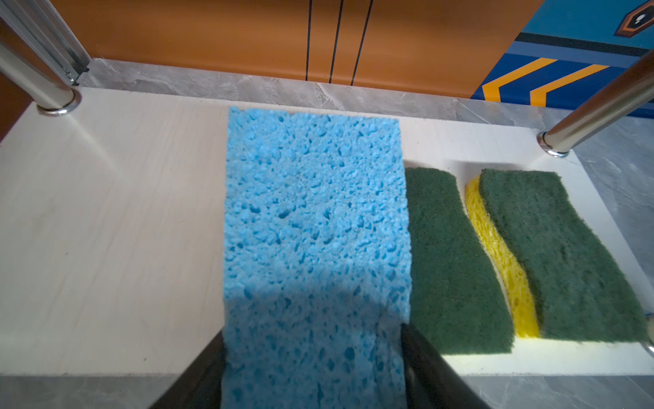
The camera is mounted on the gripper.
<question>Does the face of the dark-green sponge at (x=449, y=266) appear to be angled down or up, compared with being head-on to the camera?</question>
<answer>up</answer>
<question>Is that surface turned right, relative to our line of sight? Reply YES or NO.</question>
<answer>YES</answer>
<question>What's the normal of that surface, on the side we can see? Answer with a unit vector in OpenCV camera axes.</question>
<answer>x=0.17, y=-0.42, z=-0.89</answer>
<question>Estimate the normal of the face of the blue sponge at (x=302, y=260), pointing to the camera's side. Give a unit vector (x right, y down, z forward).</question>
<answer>x=0.22, y=-0.22, z=-0.95</answer>
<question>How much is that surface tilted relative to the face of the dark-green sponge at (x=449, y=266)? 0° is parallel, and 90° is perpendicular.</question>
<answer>12 degrees</answer>
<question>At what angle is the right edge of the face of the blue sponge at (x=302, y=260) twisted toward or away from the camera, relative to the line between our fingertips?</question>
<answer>10 degrees away</answer>
